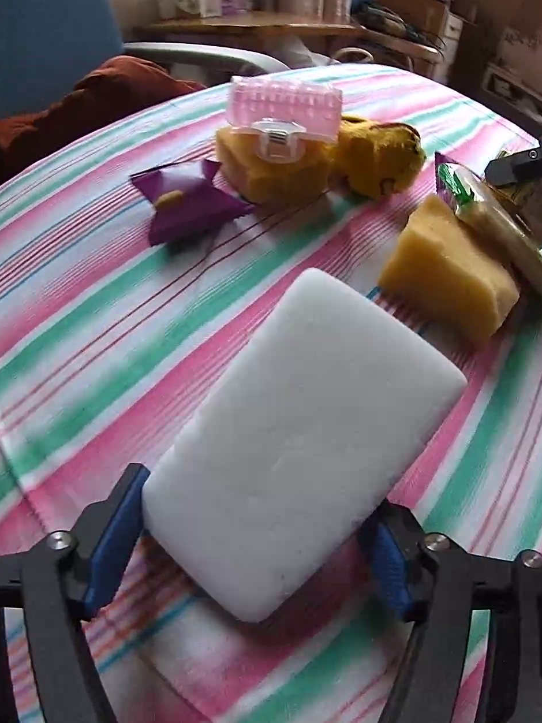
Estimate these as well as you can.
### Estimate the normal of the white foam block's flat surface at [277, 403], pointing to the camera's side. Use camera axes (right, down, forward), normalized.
x=-0.25, y=-0.24, z=-0.94

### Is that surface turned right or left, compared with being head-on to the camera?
Left

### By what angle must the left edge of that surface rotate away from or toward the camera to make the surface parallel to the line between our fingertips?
Turn it toward the camera by 19 deg

